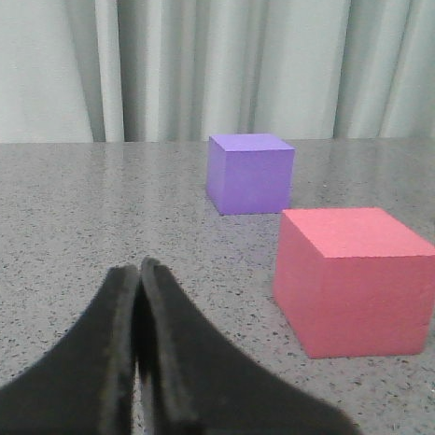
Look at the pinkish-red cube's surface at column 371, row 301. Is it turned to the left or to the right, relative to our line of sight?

To the right.

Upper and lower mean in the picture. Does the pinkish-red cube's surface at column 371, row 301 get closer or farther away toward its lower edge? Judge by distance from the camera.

Farther away.

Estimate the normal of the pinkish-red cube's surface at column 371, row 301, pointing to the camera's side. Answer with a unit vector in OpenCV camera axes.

[0.19, 0.40, -0.90]

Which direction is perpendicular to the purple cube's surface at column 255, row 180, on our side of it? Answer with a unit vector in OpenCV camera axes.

[0.24, 0.41, -0.88]

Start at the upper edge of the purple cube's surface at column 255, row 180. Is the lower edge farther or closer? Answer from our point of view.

Farther.

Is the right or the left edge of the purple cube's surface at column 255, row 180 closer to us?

The left edge.

